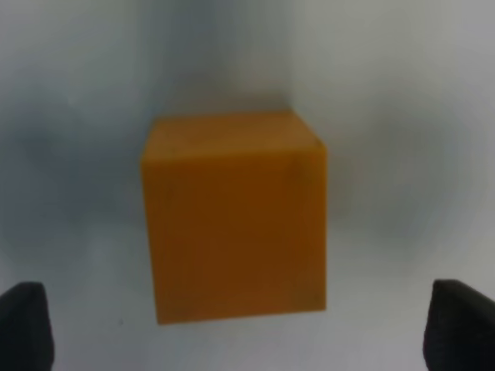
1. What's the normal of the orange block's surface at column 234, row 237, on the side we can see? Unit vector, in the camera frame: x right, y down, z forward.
(0.09, 0.28, -0.95)
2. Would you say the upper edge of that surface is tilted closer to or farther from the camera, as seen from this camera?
Closer to the camera.
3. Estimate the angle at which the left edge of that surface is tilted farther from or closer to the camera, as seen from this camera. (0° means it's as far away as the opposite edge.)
Closer to the camera by 4 degrees.
